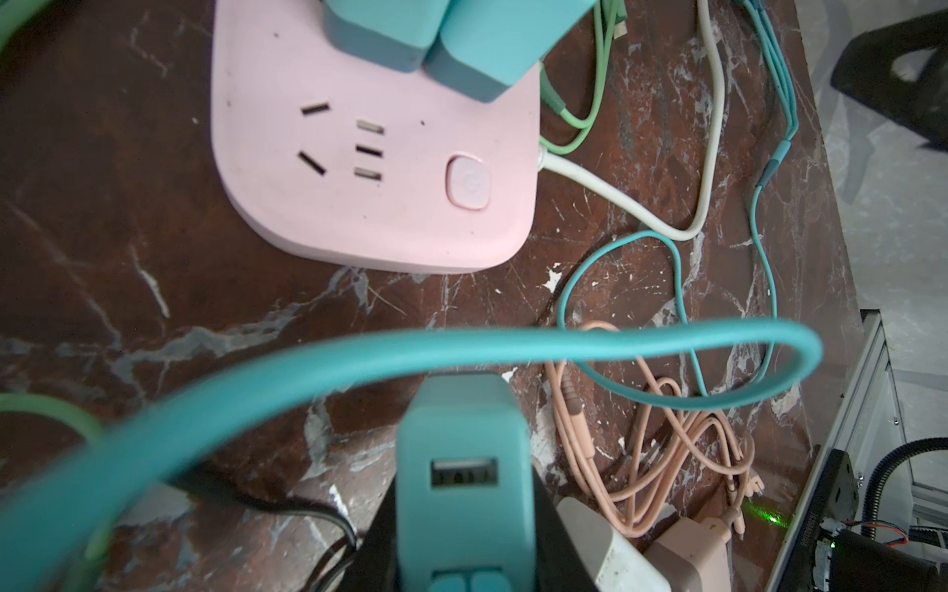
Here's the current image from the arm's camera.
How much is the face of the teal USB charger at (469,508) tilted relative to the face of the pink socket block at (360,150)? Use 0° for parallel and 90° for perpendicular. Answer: 26°
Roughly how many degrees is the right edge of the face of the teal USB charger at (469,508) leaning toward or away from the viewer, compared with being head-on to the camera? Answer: Away by 3°
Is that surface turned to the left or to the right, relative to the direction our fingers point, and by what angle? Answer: Right by 2°
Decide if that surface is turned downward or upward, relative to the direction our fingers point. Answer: Up
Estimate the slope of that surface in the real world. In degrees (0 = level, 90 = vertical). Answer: 26°
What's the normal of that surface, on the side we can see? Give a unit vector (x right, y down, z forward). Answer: (0.06, -0.07, -1.00)
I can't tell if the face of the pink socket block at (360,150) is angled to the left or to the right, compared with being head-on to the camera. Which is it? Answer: Right
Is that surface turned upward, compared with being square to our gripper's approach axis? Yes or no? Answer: Yes
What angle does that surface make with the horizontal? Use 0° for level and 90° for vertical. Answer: 0°
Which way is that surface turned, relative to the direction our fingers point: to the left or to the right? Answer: Right
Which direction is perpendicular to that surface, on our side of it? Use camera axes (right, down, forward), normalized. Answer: (0.48, -0.02, -0.87)
